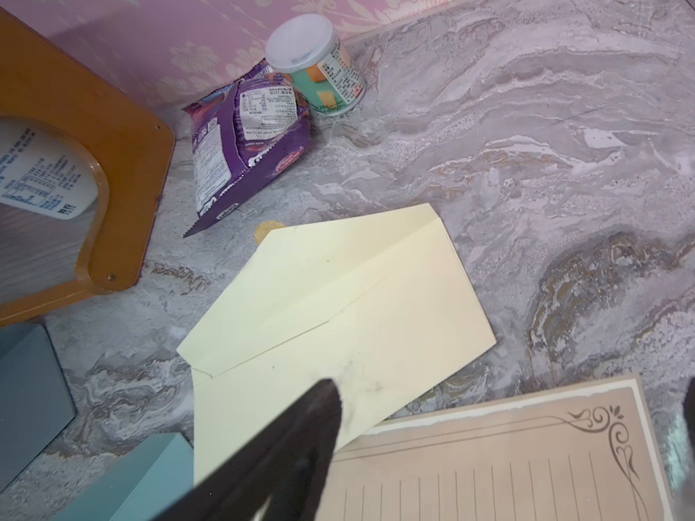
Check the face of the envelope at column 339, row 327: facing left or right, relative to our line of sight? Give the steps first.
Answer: Normal (right, down, forward): (-0.51, -0.34, -0.79)
Result: Left
